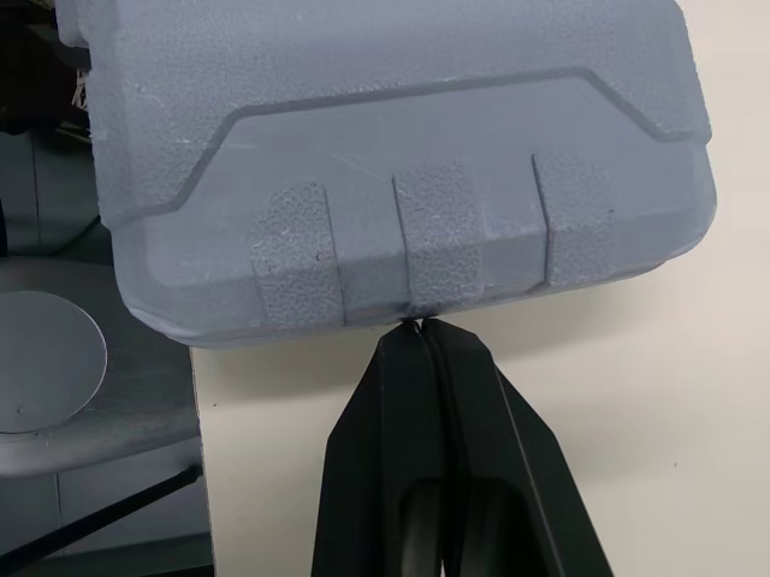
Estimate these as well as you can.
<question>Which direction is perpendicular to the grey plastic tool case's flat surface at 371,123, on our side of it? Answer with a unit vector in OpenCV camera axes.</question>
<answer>x=0.11, y=-0.07, z=-0.99</answer>
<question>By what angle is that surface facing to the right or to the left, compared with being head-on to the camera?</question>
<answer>5° right.</answer>
